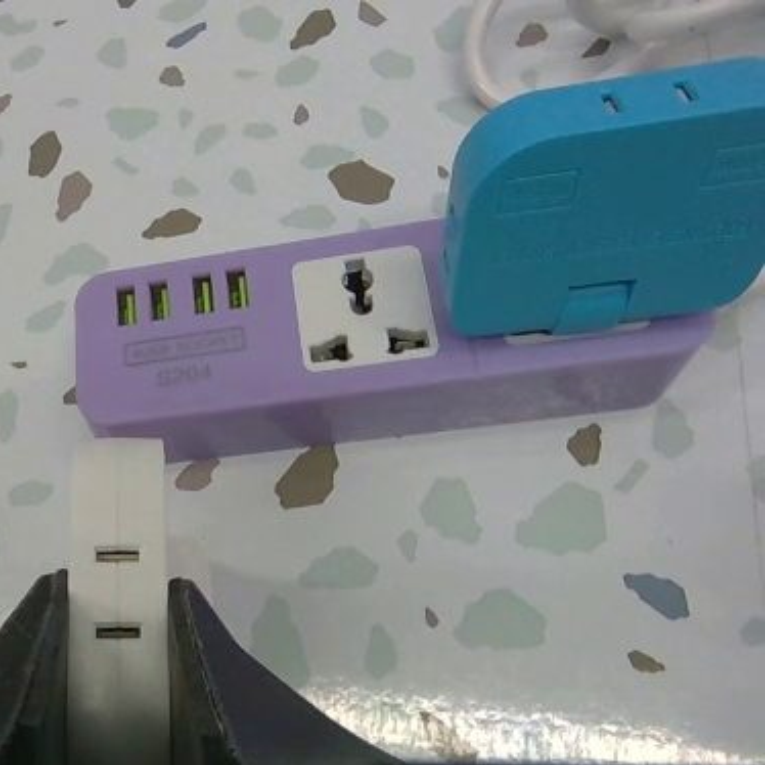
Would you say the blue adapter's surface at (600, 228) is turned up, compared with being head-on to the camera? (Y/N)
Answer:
N
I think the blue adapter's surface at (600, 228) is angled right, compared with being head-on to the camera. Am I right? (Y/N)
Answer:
Y
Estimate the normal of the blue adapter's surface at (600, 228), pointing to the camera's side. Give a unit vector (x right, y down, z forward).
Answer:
[0.13, 0.76, -0.64]
